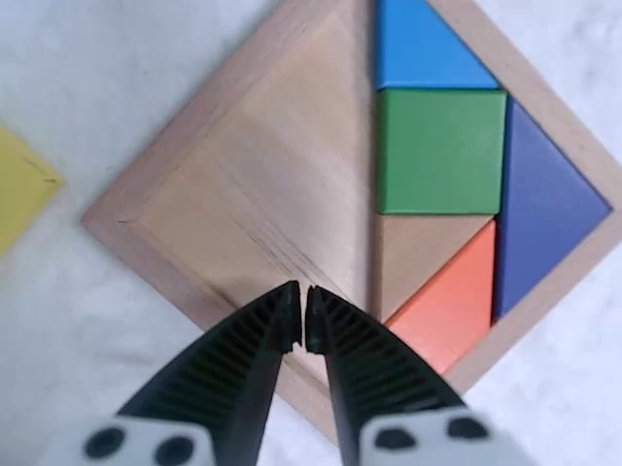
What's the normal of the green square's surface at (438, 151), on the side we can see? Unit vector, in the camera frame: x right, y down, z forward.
(0.04, 0.11, -0.99)
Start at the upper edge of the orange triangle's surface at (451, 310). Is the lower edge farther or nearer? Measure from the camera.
Farther
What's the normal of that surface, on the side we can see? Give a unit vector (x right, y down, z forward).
(0.06, 0.14, -0.99)
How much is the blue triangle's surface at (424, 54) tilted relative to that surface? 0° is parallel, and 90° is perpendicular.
3 degrees
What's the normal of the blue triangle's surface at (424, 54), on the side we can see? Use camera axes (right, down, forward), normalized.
(0.05, 0.09, -0.99)
